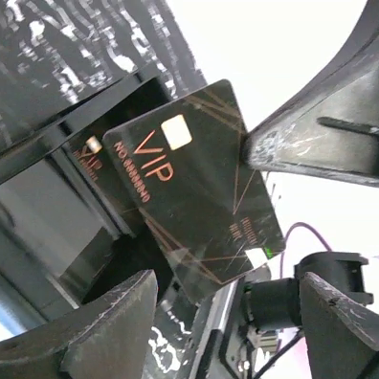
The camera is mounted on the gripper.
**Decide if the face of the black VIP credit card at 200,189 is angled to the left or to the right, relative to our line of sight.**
To the right

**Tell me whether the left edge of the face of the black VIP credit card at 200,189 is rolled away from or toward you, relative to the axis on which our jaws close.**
Toward me

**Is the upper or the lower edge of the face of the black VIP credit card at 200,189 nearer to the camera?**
The upper edge

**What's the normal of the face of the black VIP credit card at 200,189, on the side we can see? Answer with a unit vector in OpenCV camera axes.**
x=0.27, y=0.25, z=-0.93

